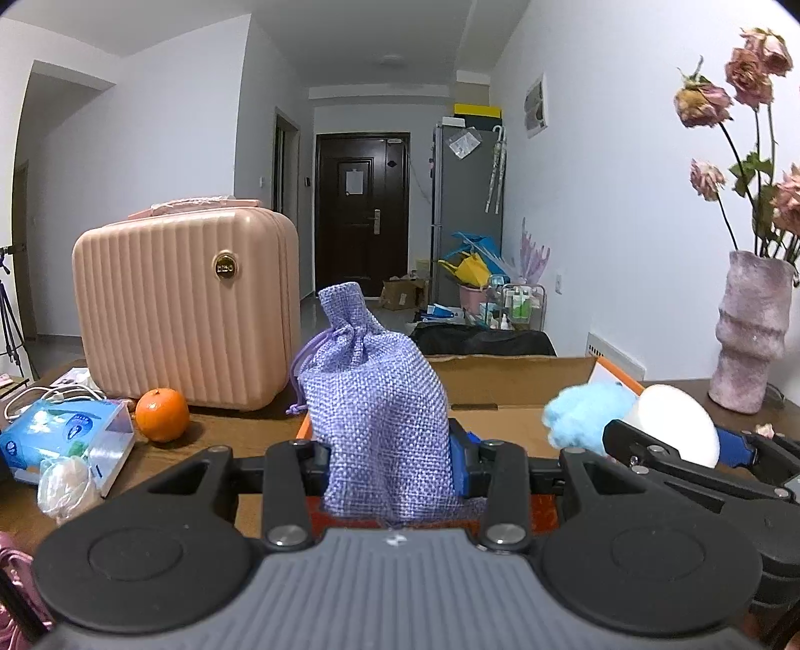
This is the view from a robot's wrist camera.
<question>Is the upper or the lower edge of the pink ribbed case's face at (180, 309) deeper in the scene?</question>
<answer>the lower edge</answer>
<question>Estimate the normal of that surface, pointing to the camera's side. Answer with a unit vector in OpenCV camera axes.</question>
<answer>[0.02, 0.26, -0.97]</answer>
